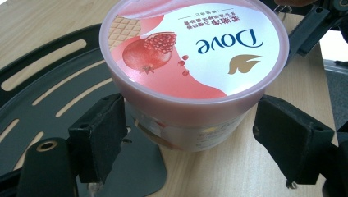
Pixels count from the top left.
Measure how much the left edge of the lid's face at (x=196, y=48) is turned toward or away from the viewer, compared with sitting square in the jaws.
0 degrees
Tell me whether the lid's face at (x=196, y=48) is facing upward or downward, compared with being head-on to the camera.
up
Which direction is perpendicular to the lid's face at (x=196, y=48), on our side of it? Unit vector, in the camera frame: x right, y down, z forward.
[0.01, -0.47, -0.88]
